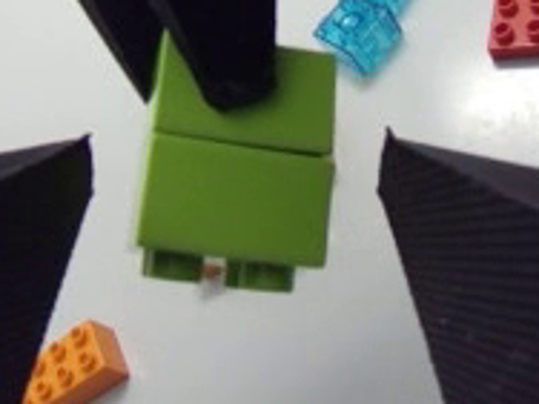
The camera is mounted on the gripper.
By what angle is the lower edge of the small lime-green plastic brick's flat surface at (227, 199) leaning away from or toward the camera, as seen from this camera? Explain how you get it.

Normal (right, down, forward): [0.15, -0.02, -0.99]
Result: Toward by 1 deg.

